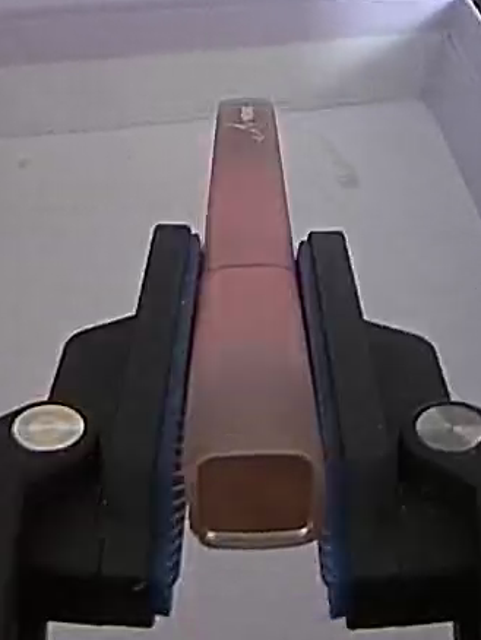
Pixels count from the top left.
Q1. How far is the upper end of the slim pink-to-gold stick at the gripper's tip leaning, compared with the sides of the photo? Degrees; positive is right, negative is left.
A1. -1

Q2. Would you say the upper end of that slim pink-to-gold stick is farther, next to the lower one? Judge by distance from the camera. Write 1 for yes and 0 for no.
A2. 1

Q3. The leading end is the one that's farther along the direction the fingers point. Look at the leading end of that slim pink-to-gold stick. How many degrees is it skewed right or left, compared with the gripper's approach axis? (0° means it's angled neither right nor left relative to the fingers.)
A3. 0°

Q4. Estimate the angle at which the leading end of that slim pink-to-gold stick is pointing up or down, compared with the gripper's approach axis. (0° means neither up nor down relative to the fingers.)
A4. Up by 1°

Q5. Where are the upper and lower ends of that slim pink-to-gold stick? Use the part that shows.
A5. x=243, y=101 and x=254, y=547

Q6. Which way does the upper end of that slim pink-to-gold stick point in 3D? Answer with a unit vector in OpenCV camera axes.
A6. x=-0.01, y=-0.57, z=0.82

